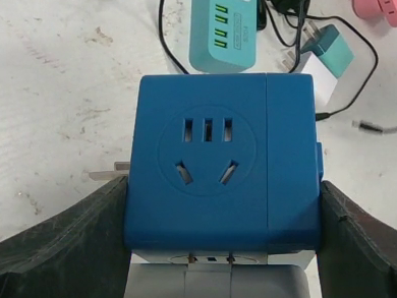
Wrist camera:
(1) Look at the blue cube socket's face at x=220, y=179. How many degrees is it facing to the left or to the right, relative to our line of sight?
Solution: 5 degrees left.
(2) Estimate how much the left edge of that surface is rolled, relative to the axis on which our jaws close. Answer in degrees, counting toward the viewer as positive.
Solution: -2
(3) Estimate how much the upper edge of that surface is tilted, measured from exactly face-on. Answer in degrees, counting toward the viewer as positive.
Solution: -19
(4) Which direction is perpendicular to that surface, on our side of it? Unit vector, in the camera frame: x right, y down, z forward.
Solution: x=-0.12, y=-0.39, z=-0.91
